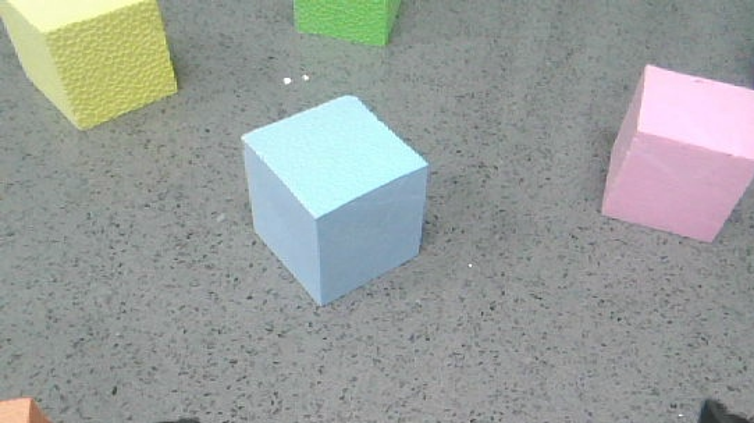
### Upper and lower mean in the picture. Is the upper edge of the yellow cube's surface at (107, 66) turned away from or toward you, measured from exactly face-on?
toward me

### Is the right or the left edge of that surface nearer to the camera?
the left edge

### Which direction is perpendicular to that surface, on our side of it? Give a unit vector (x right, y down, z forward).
(0.65, 0.56, -0.52)

